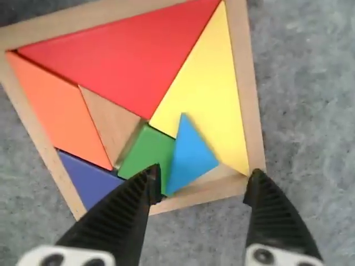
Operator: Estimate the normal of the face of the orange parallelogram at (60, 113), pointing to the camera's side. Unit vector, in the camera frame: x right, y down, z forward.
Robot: (0.09, 0.41, -0.91)
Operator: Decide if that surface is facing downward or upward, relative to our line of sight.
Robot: Down
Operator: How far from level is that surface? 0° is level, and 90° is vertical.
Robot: 1°
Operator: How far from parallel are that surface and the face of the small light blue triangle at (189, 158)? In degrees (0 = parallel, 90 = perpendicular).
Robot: 1°
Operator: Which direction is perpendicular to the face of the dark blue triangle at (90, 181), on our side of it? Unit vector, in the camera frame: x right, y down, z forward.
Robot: (0.09, 0.41, -0.91)
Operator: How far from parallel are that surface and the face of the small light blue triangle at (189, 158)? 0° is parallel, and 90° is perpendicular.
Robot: 1°
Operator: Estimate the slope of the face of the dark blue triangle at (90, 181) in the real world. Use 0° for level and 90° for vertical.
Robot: 1°
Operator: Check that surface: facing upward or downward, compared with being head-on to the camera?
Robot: Down
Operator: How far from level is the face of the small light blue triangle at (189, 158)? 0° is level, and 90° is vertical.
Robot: 2°
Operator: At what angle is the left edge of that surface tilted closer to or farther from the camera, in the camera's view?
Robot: 8° closer
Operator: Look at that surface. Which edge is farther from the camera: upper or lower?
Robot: Lower
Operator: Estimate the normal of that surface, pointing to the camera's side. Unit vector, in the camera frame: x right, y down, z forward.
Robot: (0.07, 0.40, -0.91)
